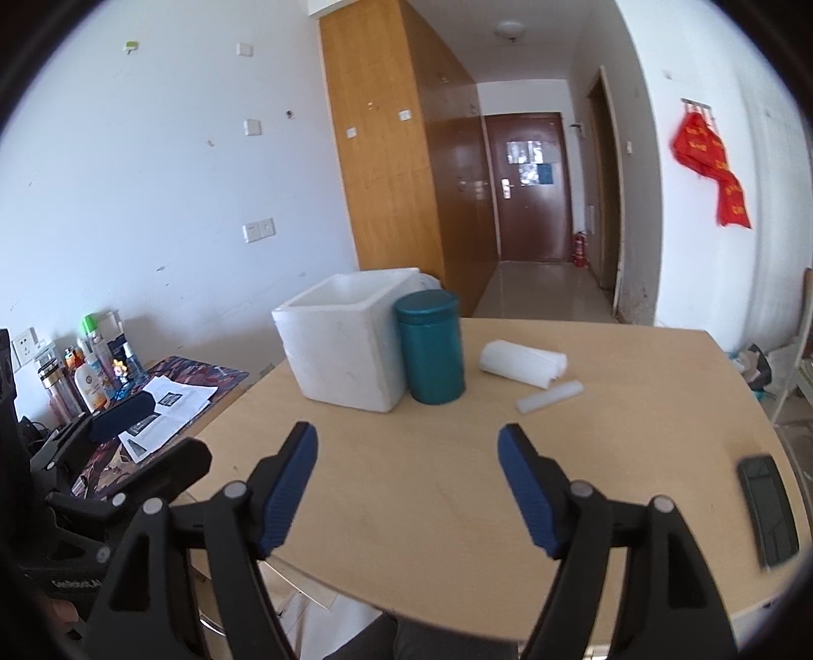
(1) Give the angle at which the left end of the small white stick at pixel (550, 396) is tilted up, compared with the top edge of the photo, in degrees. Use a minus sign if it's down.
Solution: -20
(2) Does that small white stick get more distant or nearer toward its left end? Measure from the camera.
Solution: nearer
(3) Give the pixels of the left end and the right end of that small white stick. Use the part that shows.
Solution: (517, 408) and (583, 384)
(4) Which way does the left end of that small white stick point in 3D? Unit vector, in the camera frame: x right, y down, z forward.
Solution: [-0.97, 0.24, -0.10]
